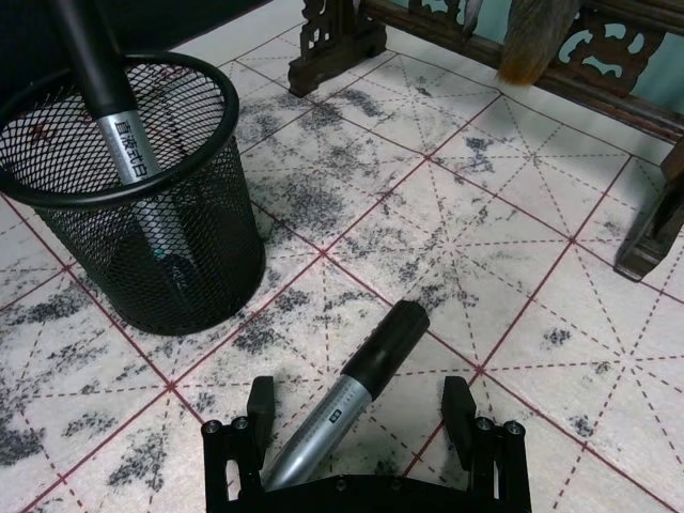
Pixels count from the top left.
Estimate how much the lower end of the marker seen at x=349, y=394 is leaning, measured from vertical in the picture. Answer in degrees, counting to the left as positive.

38

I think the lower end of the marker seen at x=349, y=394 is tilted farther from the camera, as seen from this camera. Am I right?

No

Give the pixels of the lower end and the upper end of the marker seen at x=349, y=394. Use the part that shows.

x=271, y=494 and x=419, y=304

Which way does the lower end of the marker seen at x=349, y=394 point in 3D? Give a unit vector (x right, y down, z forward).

x=-0.62, y=0.65, z=-0.44

